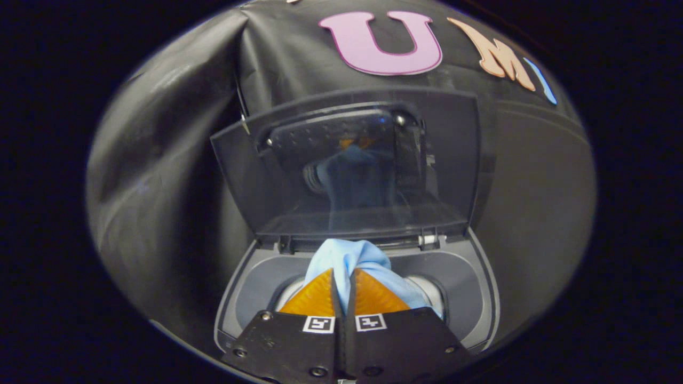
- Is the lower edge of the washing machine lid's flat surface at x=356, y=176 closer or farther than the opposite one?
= farther
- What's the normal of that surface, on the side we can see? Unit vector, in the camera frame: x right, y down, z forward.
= (-0.14, 0.47, -0.87)
